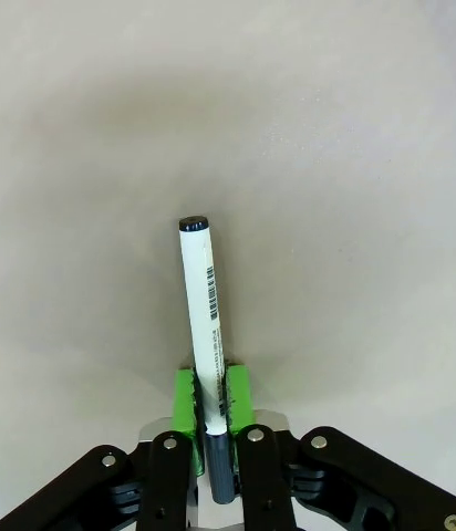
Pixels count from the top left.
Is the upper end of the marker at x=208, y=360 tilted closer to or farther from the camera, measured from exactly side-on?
closer
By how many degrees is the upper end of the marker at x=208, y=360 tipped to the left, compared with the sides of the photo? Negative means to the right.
6
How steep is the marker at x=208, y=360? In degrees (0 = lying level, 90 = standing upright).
8 degrees
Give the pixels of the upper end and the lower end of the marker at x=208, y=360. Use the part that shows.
x=192, y=216 and x=223, y=503
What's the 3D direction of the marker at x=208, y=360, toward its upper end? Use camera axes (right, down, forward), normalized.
(-0.10, -0.97, -0.21)
